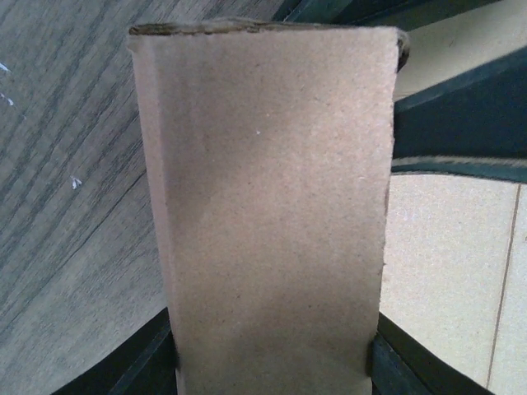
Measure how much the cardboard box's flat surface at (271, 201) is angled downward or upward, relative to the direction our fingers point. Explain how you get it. Normal (right, down, forward): x=-0.01, y=0.23, z=-0.97
Fingers: x=0.01, y=-0.41, z=0.91
Result: upward by 11 degrees
